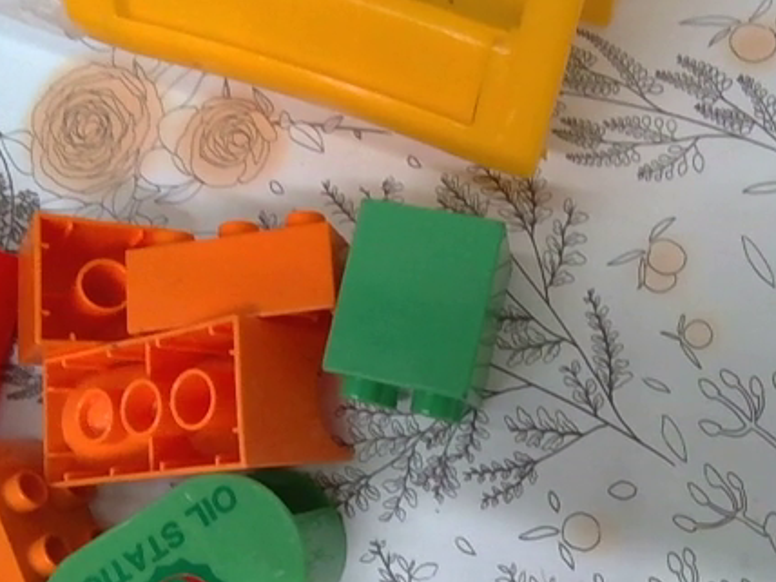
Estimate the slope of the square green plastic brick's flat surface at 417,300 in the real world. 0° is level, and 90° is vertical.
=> 0 degrees
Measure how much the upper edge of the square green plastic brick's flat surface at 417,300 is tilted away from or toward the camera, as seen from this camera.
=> away by 12 degrees
